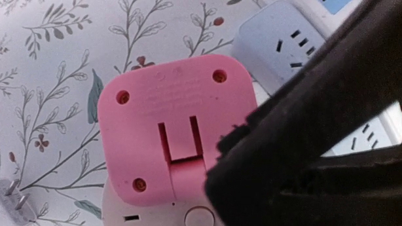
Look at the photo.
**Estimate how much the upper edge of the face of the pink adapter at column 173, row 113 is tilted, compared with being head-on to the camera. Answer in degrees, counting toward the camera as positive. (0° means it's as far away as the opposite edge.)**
-7

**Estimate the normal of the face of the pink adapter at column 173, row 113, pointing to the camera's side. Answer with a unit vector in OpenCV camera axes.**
x=0.05, y=-0.11, z=-0.99

